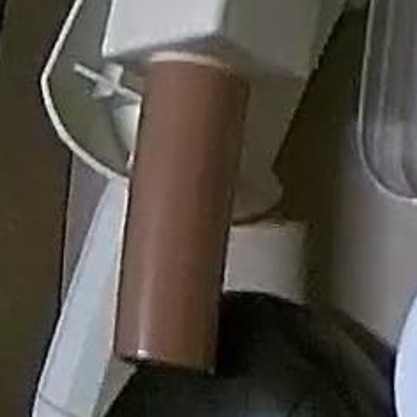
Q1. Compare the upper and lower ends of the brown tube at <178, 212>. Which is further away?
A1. The upper end.

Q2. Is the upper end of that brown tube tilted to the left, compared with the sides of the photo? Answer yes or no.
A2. No.

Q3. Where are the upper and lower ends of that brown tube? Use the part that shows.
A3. <205, 57> and <159, 367>

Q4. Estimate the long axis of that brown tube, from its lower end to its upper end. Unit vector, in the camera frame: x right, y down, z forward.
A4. [0.18, -0.97, 0.16]

